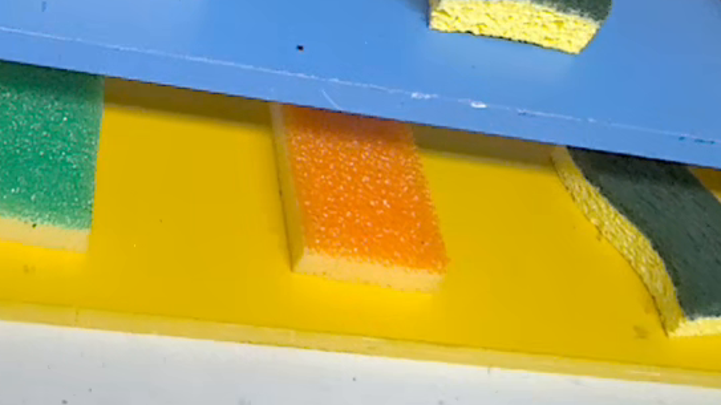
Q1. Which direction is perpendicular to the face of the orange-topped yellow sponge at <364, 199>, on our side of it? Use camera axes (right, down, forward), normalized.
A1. x=0.40, y=-0.61, z=-0.69

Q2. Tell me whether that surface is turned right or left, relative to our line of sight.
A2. Right.

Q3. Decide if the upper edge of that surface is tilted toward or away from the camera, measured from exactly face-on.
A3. Away.

